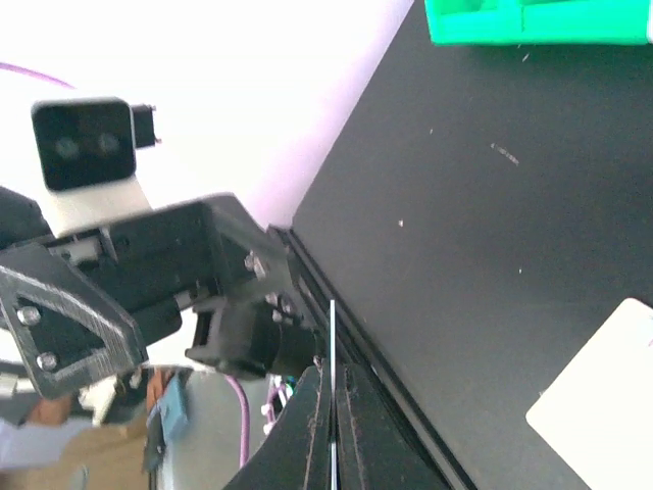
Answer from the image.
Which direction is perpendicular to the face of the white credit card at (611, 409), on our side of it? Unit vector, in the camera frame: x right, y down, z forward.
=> [-0.83, -0.32, -0.46]
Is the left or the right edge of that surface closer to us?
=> Right
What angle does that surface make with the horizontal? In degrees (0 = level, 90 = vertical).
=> 4 deg
